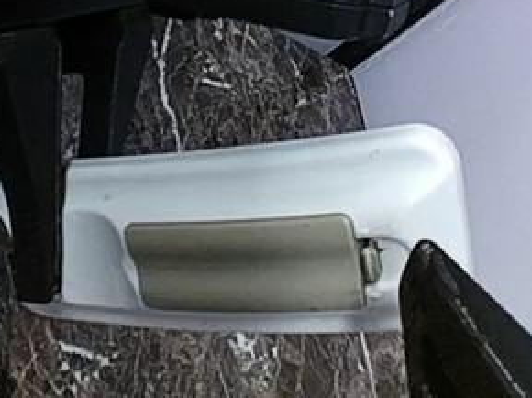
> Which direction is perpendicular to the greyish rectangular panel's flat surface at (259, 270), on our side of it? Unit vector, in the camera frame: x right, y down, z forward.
(-0.34, 0.34, -0.88)
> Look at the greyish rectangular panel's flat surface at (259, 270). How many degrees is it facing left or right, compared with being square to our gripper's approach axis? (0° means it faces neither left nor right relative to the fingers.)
left by 27°
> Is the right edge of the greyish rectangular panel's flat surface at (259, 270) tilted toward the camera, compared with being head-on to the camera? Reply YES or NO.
YES
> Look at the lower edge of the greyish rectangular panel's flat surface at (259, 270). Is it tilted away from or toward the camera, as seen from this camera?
away
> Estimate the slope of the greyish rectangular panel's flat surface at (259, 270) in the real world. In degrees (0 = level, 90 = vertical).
81°
